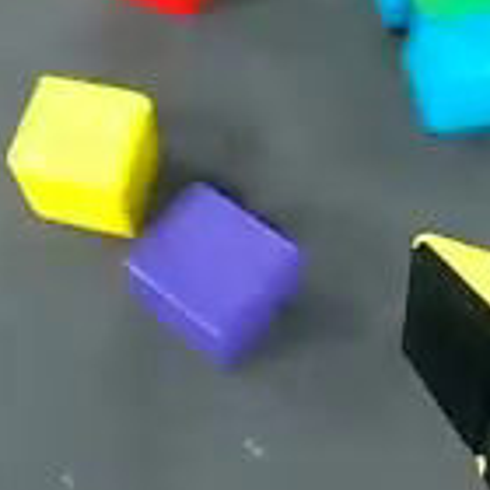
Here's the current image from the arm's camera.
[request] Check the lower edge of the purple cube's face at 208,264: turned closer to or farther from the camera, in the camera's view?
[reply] closer
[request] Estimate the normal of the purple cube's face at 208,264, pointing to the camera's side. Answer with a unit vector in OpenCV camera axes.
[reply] (0.02, -0.36, -0.93)
